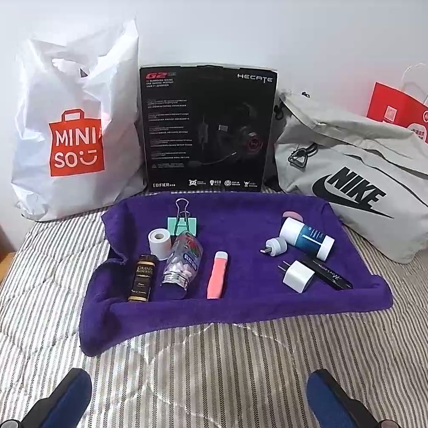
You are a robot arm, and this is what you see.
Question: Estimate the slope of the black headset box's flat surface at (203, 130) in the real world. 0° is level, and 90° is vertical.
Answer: 90°.

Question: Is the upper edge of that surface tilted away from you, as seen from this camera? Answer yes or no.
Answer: No.

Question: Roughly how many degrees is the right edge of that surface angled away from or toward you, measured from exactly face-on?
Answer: 3° away from me.

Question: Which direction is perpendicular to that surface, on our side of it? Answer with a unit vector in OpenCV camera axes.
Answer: [0.08, 0.56, -0.82]

